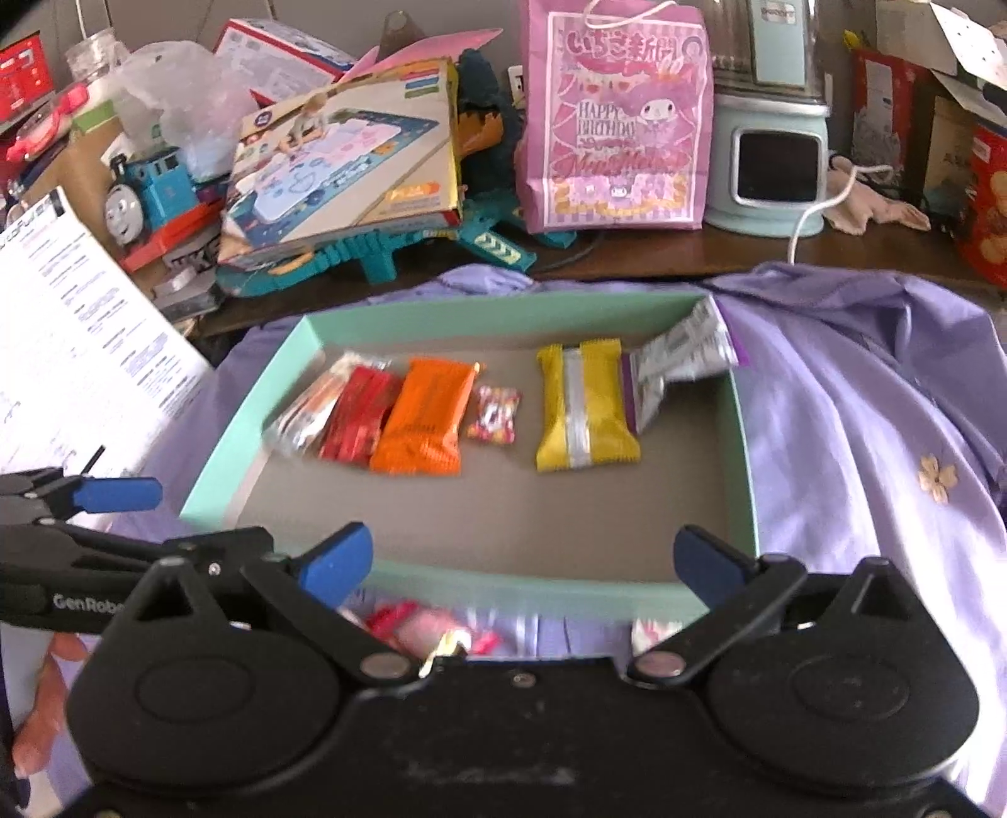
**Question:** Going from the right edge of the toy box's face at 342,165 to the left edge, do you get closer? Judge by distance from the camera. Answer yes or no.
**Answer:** no

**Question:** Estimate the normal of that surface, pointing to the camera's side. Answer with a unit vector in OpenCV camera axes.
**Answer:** x=-0.13, y=-0.01, z=-0.99

